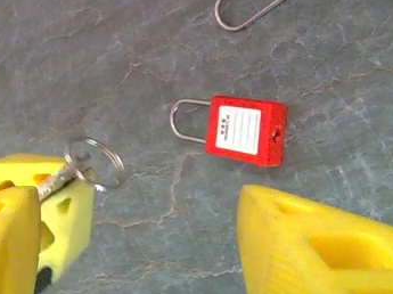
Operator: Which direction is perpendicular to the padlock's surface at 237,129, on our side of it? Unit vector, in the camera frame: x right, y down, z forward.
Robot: [-0.60, 0.01, -0.80]
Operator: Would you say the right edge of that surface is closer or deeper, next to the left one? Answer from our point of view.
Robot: closer
